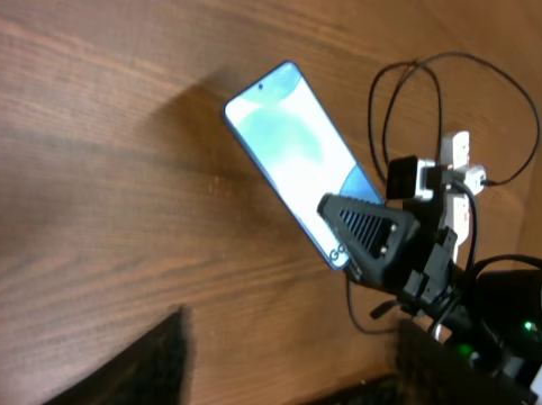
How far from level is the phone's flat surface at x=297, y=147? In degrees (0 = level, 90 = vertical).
16°.
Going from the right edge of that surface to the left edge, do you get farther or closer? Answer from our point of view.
Closer.
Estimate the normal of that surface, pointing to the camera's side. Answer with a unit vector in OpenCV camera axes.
[0.39, 0.02, -0.92]
